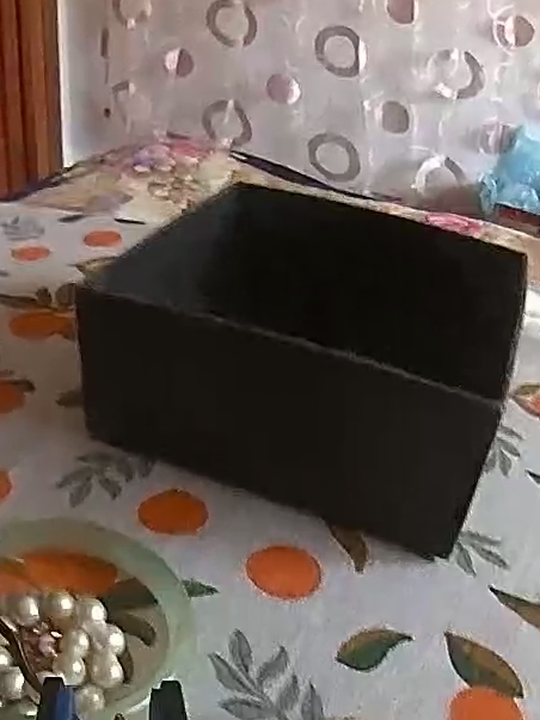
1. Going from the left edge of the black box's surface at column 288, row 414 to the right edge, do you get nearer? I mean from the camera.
Yep.
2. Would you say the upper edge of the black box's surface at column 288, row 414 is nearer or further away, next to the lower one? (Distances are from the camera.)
Nearer.
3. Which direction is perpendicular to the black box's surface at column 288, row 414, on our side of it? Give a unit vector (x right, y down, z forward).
(-0.35, 0.46, -0.81)
